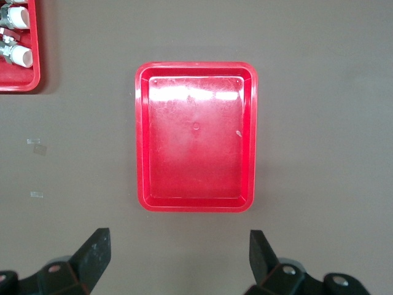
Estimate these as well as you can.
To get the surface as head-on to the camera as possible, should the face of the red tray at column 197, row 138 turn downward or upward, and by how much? Turn it 4 degrees upward.
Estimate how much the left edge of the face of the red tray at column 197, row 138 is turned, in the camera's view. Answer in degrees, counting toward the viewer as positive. -2
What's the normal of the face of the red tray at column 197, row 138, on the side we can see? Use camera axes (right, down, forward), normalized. x=-0.03, y=0.11, z=-0.99
